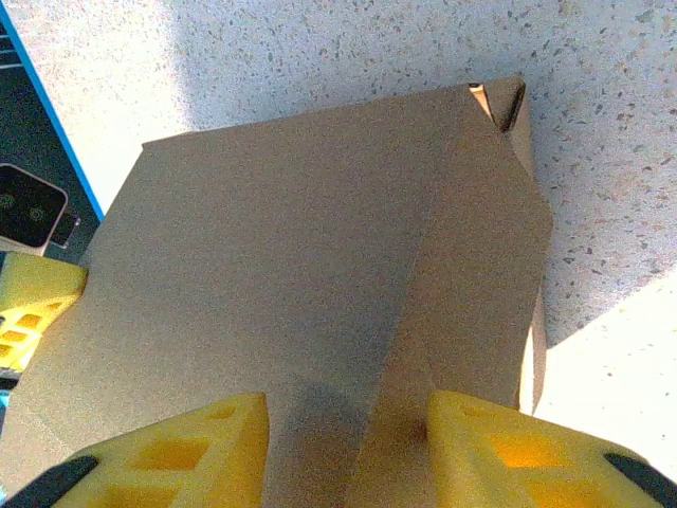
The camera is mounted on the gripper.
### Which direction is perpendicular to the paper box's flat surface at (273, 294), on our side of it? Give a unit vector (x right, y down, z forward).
(-0.56, -0.39, -0.73)

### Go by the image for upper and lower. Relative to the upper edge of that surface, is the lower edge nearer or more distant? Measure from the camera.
Nearer

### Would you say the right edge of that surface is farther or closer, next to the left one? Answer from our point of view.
Closer

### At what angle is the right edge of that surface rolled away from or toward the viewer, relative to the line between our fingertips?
Toward by 33 deg

